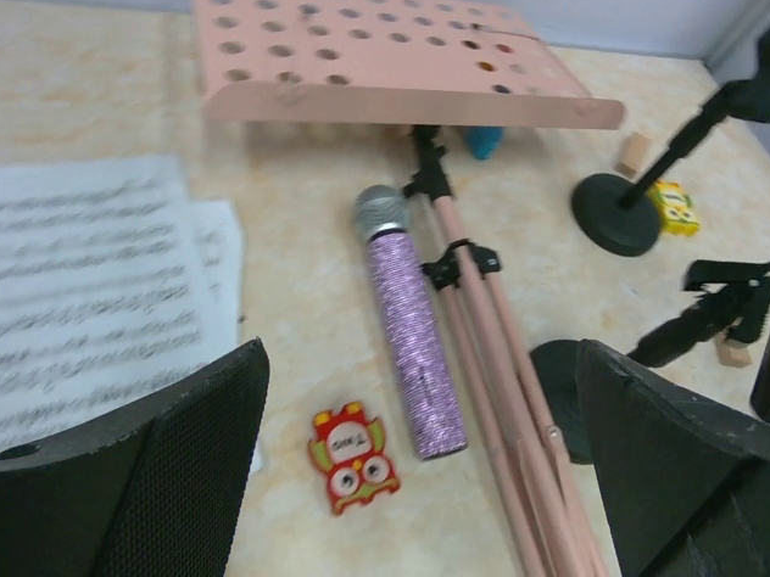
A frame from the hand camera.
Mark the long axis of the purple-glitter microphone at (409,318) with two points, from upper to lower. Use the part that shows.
(372,186) and (446,454)

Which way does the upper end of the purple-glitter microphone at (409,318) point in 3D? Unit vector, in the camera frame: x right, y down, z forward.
(-0.23, -0.88, 0.42)

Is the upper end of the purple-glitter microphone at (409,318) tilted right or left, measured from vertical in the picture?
Left

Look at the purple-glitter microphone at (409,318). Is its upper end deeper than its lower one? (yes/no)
Yes

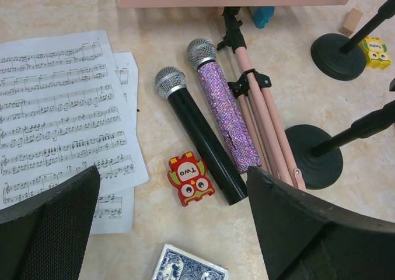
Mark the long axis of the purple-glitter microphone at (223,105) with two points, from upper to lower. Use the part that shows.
(195,39) and (249,170)

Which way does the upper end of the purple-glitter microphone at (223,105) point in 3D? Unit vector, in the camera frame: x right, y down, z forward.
(-0.32, -0.91, 0.27)

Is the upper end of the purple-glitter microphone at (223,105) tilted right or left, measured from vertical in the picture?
Left

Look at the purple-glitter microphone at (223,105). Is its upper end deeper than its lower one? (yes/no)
Yes

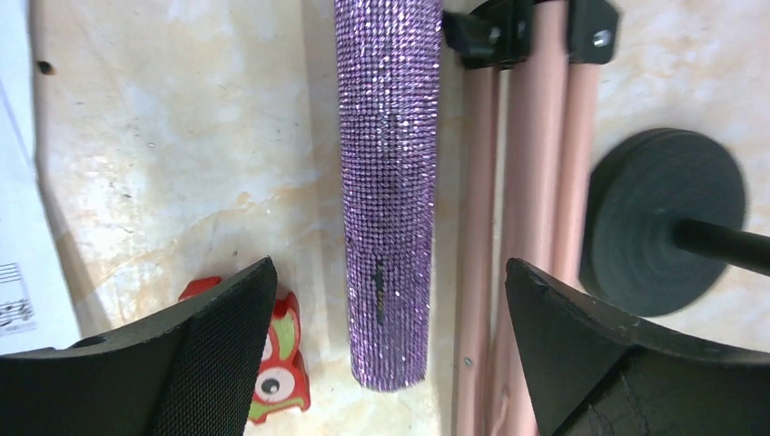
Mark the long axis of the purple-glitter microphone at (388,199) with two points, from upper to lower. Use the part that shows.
(387,0) and (389,390)

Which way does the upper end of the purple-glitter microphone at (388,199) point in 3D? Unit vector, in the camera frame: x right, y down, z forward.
(-0.01, -0.97, -0.23)

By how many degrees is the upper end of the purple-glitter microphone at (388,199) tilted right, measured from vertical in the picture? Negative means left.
0

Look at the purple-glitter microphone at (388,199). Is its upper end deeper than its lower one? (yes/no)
No

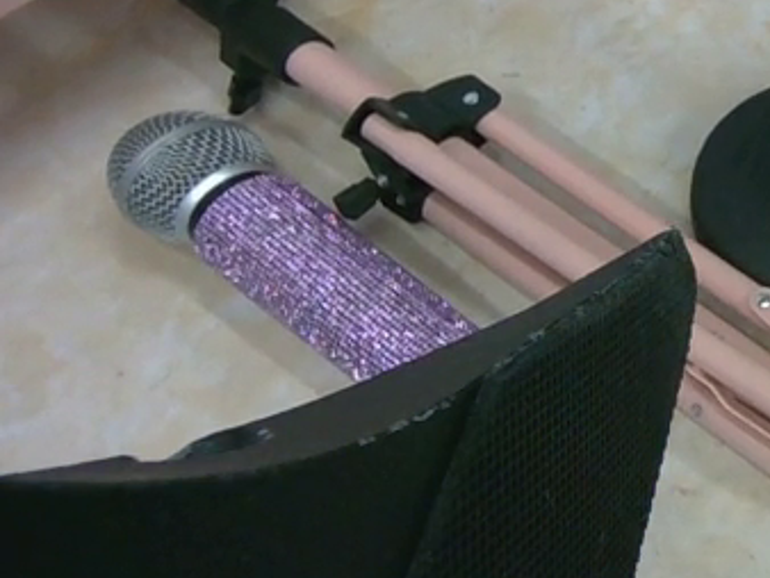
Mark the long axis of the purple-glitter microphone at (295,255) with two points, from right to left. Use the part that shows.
(439,366) and (130,130)

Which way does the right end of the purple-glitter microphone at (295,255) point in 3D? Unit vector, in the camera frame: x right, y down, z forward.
(0.63, 0.55, -0.55)

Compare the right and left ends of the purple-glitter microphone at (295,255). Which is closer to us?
Right

